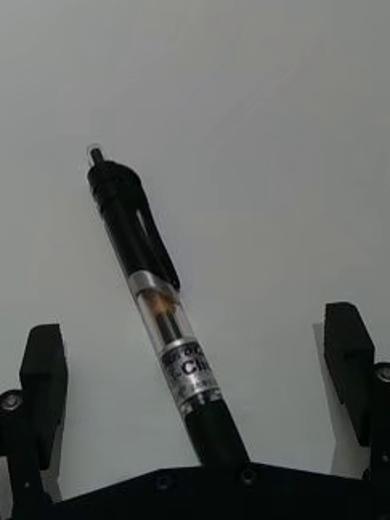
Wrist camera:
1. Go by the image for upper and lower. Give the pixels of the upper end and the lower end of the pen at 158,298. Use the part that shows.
98,144 and 227,472
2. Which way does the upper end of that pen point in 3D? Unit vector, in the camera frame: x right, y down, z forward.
(-0.38, -0.84, 0.38)
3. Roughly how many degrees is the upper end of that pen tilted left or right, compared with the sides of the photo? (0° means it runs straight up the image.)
Left by 22°
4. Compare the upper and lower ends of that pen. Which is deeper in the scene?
The upper end
